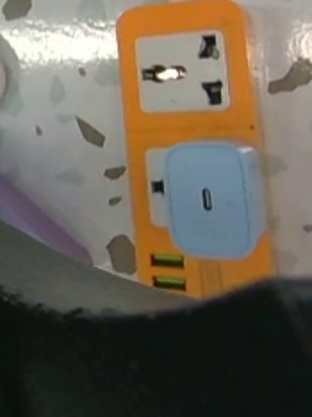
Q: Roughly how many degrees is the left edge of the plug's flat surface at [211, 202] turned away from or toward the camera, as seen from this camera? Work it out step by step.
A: Normal (right, down, forward): x=-0.26, y=0.10, z=-0.96
Result: 12° away.
